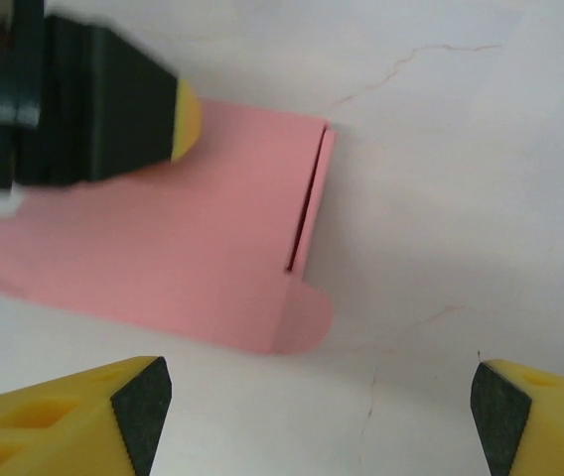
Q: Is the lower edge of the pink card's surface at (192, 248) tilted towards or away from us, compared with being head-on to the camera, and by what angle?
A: Towards by 25 degrees.
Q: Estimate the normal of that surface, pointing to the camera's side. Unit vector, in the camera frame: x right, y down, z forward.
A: (-0.02, -0.44, -0.90)
